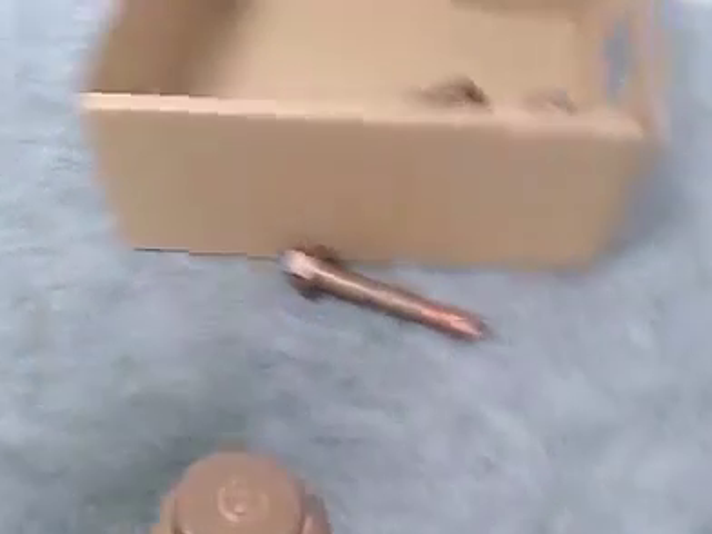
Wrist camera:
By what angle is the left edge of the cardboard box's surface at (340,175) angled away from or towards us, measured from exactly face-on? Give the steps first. Normal (right, down, forward): (-0.12, 0.71, -0.69)
Result: 10° away.
